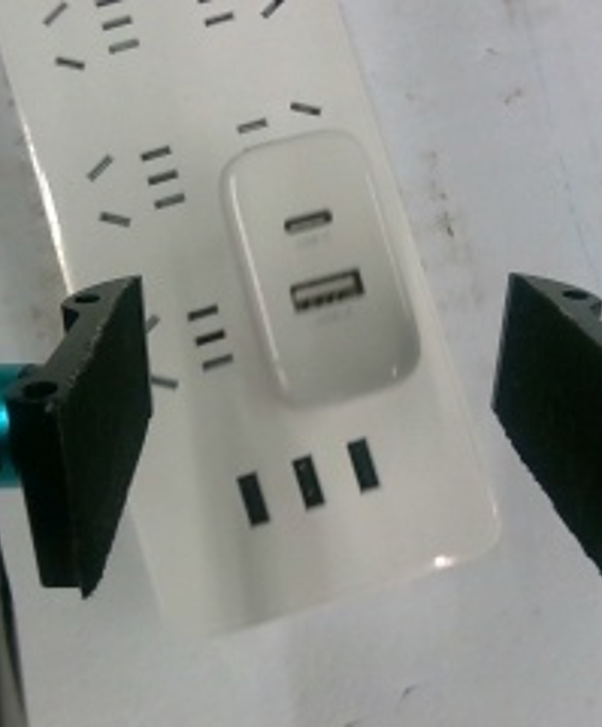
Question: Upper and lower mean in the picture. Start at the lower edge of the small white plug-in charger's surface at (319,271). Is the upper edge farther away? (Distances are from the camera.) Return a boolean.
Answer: True

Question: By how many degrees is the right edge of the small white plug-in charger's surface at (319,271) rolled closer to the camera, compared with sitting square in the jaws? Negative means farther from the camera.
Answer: 0

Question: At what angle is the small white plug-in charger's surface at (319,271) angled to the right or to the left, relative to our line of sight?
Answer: 5 degrees right.

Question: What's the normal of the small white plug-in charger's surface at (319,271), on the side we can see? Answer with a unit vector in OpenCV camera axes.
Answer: [0.05, -0.08, -0.99]

